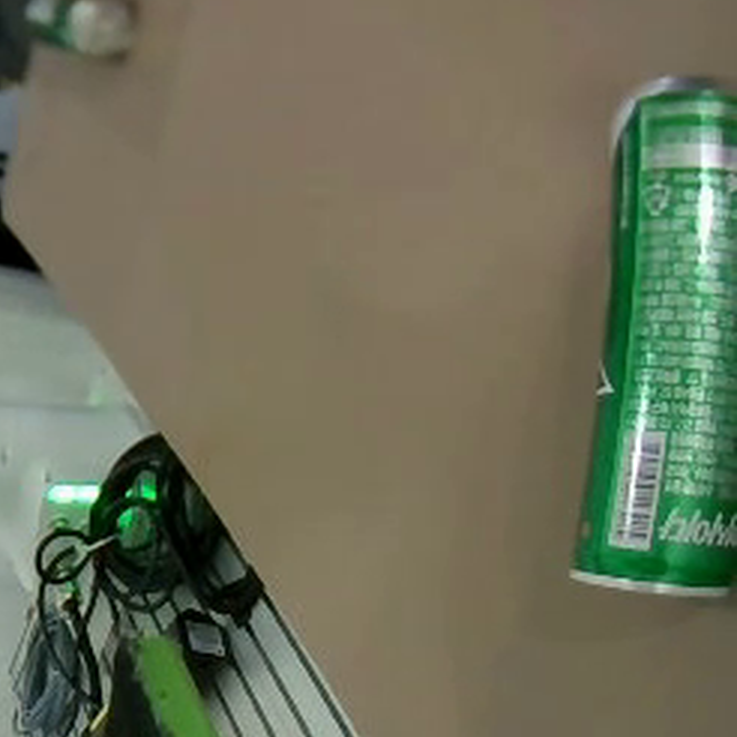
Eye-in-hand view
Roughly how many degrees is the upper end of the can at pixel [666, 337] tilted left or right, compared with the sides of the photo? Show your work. Ends: upper [652, 82]; lower [650, 592]
Result: 0 deg
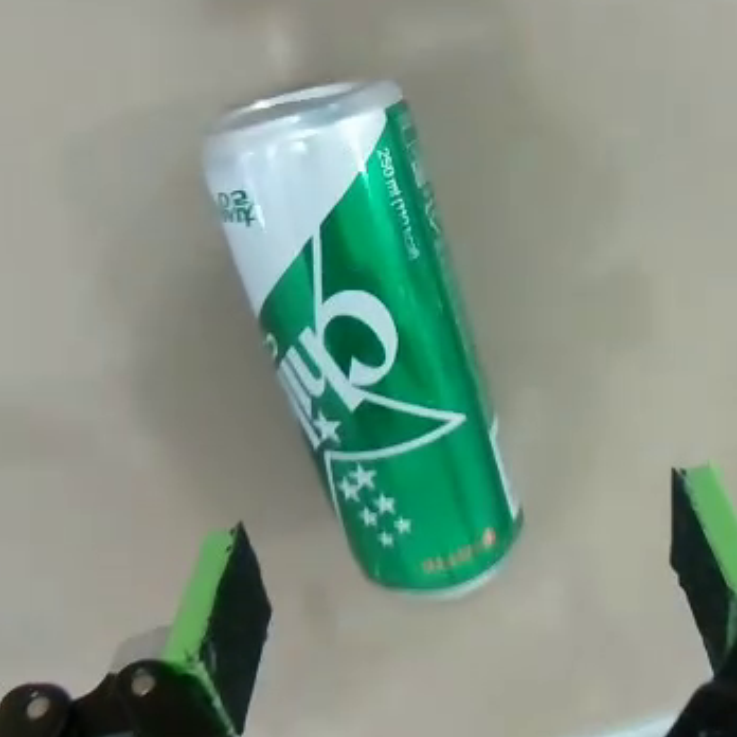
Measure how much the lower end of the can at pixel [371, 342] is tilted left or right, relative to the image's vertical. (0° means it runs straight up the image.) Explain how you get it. Ends: lower [458, 592]; upper [290, 91]
Result: right by 19 deg
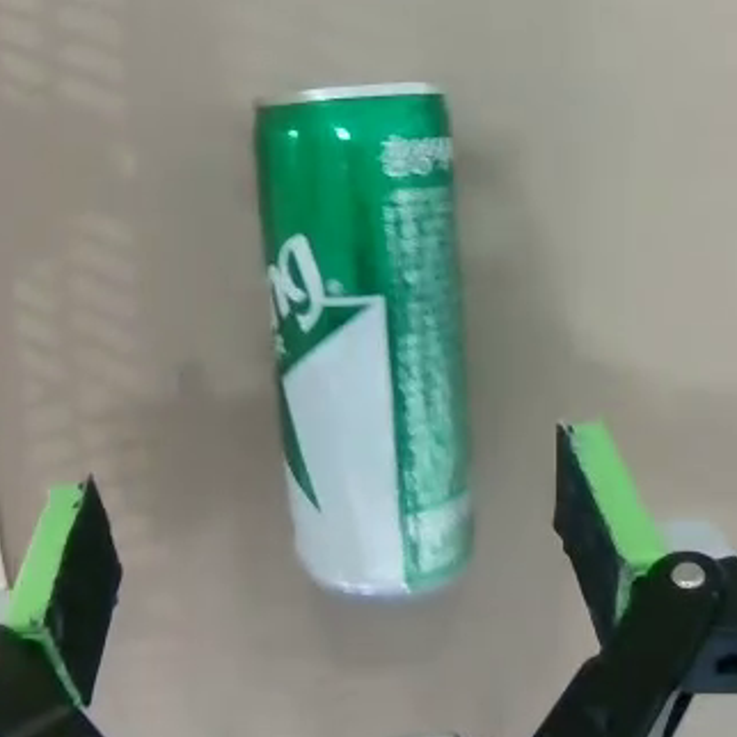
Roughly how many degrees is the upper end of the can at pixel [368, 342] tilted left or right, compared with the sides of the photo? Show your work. Ends: upper [349, 87]; lower [384, 597]
Result: left by 4 deg
